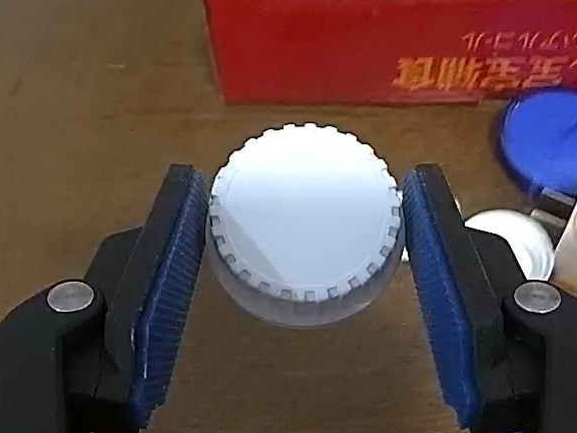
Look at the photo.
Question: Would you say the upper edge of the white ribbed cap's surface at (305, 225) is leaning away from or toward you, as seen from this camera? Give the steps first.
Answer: Normal (right, down, forward): (-0.05, -0.38, -0.93)
Result: away

